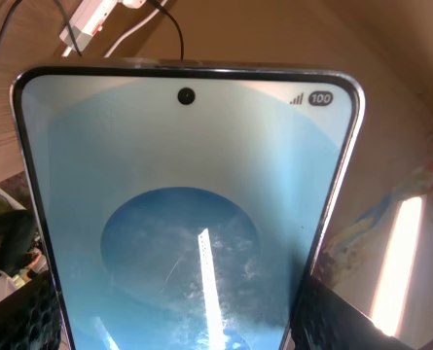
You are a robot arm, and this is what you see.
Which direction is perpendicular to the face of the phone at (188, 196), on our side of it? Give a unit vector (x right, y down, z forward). (0.06, 0.45, -0.89)
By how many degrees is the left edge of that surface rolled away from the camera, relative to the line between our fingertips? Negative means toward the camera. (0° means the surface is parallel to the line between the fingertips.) 2
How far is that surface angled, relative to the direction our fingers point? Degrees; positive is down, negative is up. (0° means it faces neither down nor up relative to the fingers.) 1
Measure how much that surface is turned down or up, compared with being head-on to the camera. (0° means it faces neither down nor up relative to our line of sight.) 30° down
